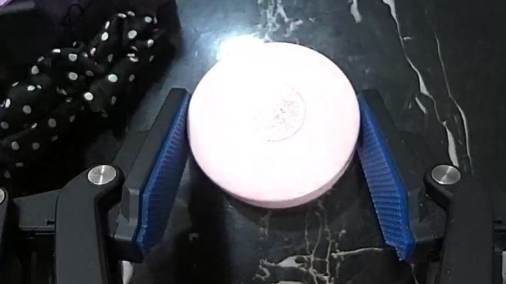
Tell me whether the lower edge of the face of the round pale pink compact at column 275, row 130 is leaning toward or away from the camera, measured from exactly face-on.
Toward
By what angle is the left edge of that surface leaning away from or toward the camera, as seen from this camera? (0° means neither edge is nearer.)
5 degrees away
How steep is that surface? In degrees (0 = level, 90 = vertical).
1 degree
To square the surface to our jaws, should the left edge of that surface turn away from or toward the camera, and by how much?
Turn it 5 degrees toward the camera
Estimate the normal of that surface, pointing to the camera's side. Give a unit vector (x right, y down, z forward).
(-0.13, -0.27, -0.95)
